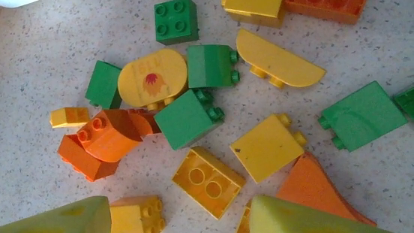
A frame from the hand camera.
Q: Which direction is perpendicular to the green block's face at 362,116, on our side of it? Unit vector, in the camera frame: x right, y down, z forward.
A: (-0.30, 0.00, -0.95)
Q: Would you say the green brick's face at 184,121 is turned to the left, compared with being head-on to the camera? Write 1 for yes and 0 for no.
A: 1
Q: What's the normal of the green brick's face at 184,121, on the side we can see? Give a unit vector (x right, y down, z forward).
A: (-0.29, 0.02, -0.96)
